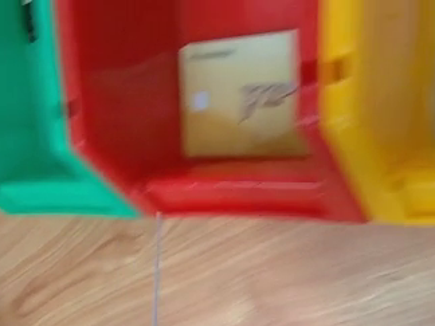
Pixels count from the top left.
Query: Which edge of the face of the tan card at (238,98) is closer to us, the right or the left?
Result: right
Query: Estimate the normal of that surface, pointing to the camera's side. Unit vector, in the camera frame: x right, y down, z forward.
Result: [-0.52, 0.05, -0.85]
